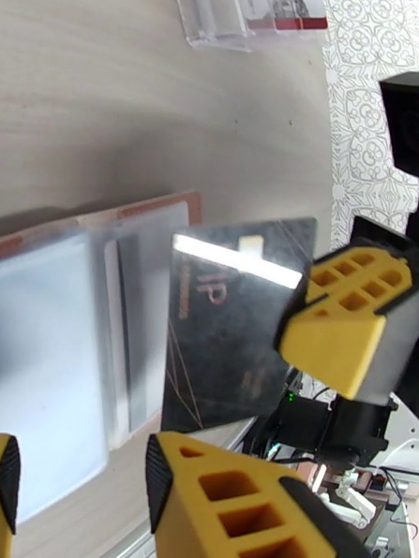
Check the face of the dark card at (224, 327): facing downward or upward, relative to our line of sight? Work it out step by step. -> Normal (right, down, forward): [0.33, 0.37, -0.87]
Result: Down.
